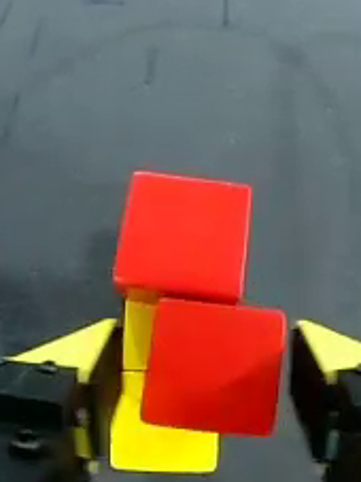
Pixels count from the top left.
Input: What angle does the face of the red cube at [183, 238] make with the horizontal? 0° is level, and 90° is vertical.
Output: 1 degree.
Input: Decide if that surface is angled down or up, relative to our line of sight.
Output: Up.
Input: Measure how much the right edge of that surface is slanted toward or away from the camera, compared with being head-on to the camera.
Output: 0 degrees.
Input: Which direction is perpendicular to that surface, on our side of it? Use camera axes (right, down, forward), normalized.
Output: x=0.00, y=-0.28, z=-0.96
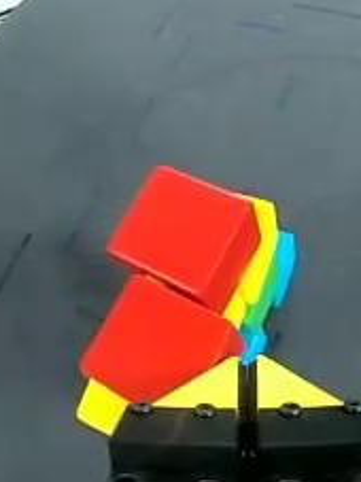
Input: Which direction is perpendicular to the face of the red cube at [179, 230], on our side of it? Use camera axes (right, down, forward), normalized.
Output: x=-0.26, y=-0.37, z=-0.89
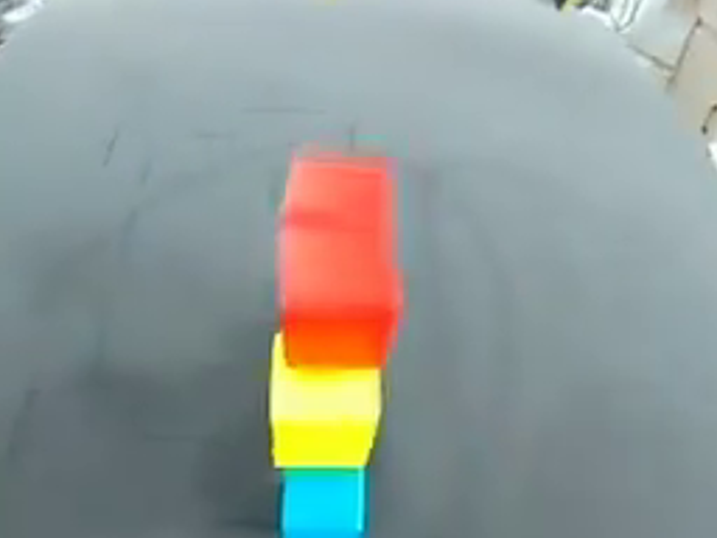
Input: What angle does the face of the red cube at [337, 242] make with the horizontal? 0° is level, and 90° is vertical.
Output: 0 degrees.
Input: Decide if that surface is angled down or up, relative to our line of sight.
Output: Up.
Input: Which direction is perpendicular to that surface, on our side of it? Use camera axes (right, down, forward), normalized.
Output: x=0.10, y=-0.68, z=-0.73
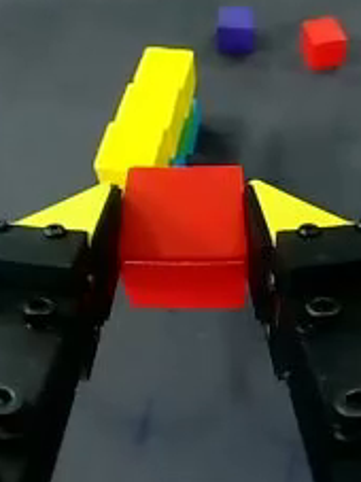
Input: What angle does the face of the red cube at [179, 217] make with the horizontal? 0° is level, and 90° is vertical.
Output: 9 degrees.
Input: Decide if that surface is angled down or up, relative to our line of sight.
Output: Up.
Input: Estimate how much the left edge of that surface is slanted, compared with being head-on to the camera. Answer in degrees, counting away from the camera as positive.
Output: 3
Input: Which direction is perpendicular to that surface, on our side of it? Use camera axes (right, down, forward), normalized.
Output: x=-0.05, y=-0.51, z=-0.86
